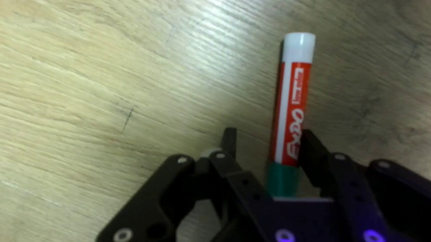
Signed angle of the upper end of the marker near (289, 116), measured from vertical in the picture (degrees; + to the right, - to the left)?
7

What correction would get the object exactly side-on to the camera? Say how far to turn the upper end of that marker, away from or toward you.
Turn it 5° away from me.

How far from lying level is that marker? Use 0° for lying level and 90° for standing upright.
1°.

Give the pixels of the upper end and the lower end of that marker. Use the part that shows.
(300, 32) and (278, 197)

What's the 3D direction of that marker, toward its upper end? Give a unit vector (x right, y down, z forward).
x=0.09, y=-0.99, z=-0.13

